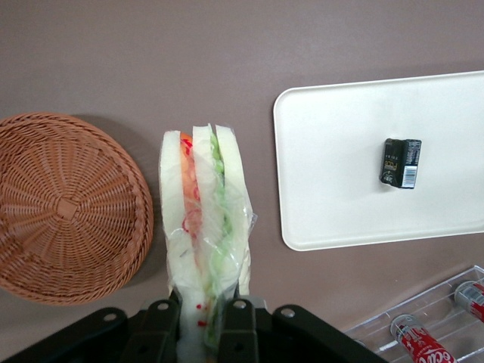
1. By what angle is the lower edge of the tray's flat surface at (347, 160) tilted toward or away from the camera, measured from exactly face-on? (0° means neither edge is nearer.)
8 degrees away from the camera.
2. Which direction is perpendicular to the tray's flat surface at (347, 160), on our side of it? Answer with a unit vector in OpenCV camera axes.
(0.03, 0.19, -0.98)
